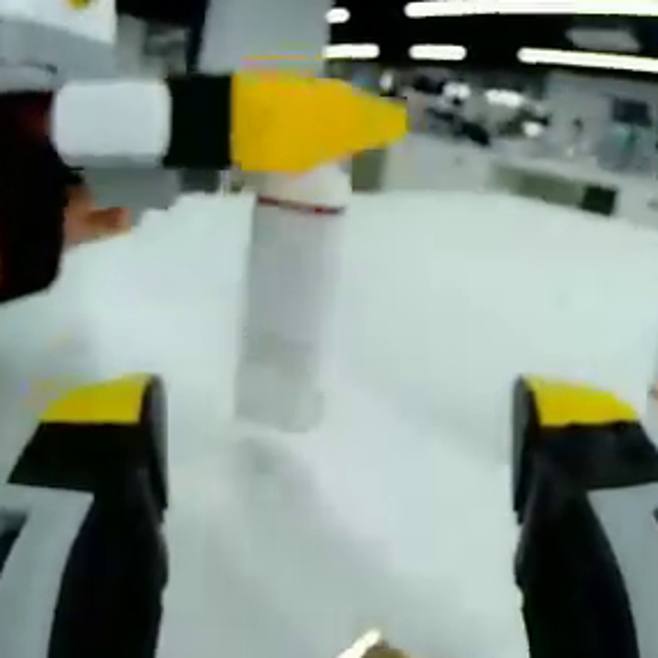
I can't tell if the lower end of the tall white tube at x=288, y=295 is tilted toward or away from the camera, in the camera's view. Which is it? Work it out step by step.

Ends: lower x=277, y=428; upper x=302, y=162
Axis, upper to lower (right, down, forward): x=-0.11, y=0.89, z=0.44
Result: Away

